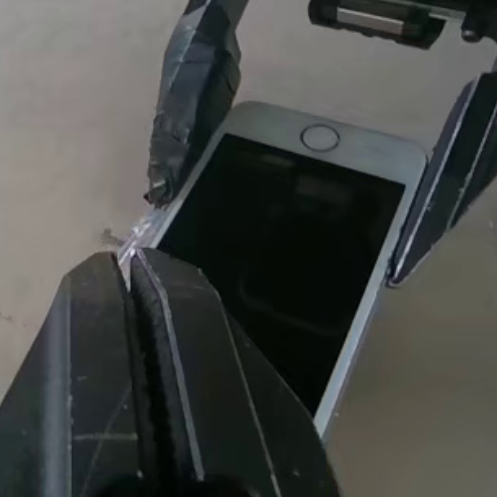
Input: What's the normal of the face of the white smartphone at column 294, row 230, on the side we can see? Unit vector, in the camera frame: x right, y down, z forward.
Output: (0.07, -0.54, -0.84)
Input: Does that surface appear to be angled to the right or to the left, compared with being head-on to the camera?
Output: to the right
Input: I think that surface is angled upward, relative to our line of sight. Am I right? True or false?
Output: true
